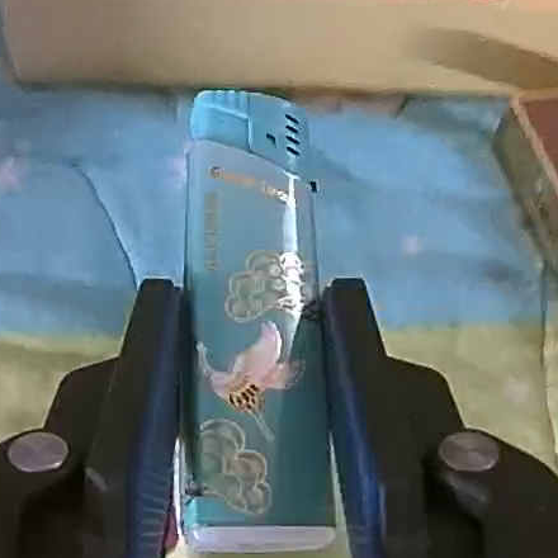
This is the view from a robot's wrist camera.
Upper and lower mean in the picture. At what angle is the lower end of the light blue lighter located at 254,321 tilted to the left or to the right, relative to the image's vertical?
1° right.
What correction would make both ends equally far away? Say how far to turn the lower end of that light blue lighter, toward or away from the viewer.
Turn it 24° away from the viewer.
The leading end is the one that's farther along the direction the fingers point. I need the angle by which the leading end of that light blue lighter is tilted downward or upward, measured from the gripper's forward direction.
36° up.
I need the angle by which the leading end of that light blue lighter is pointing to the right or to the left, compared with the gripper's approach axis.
1° left.
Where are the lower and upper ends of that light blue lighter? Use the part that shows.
258,551 and 250,90
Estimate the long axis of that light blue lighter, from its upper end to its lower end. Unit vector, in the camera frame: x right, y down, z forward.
[0.03, 0.91, -0.42]
